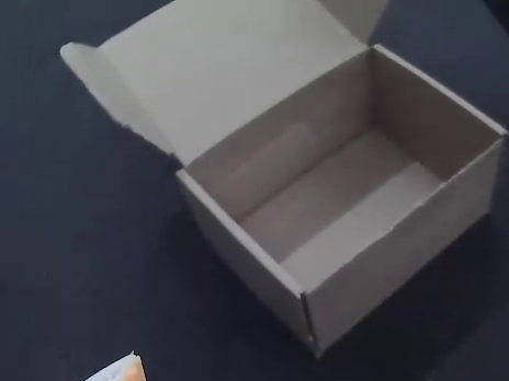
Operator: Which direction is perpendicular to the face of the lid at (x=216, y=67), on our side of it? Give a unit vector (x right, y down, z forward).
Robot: (-0.01, -0.35, -0.93)
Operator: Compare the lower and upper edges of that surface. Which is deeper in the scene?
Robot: The upper edge
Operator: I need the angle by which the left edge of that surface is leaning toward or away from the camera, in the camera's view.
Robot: Away from the camera by 4 deg
